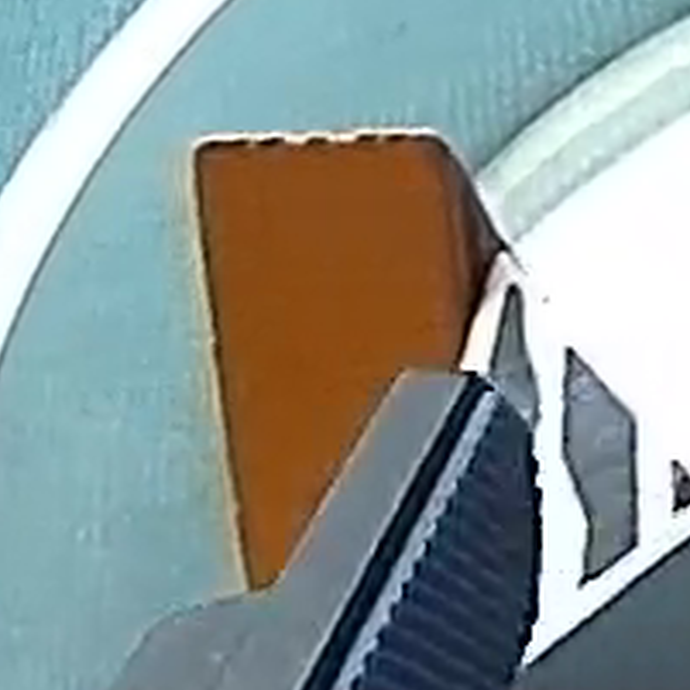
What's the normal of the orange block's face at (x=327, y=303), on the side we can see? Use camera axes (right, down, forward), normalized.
(-0.47, 0.14, -0.87)
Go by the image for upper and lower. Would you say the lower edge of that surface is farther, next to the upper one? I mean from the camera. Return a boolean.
True
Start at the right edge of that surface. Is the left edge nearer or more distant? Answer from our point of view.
More distant
